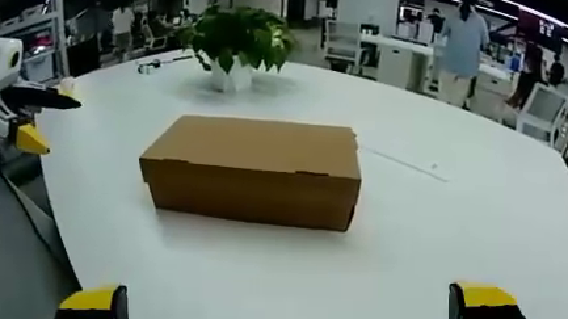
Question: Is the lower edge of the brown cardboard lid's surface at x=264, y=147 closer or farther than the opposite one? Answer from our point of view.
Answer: closer

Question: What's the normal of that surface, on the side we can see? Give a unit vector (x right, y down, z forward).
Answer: x=0.03, y=-0.86, z=-0.51

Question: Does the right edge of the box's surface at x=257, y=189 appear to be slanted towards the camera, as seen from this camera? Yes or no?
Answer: yes

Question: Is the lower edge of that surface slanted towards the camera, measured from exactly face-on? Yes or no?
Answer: no

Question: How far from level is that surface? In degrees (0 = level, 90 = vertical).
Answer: 88 deg

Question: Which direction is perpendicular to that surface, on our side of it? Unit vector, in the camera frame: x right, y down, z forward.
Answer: x=-0.13, y=0.54, z=-0.83

